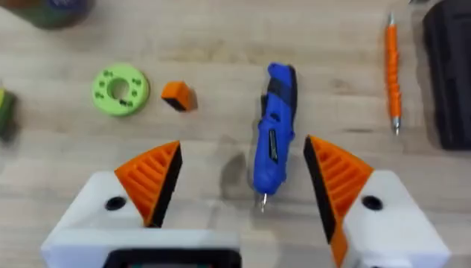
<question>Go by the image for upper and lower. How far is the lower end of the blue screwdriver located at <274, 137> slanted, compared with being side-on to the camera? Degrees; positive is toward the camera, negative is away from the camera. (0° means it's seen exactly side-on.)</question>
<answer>13</answer>
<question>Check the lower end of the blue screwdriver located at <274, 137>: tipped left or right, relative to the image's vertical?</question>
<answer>left</answer>
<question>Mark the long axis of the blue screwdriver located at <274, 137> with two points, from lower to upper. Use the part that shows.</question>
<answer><263, 211> and <285, 63></answer>
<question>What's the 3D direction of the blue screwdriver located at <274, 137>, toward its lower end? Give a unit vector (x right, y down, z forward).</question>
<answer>(-0.17, 0.97, -0.20)</answer>
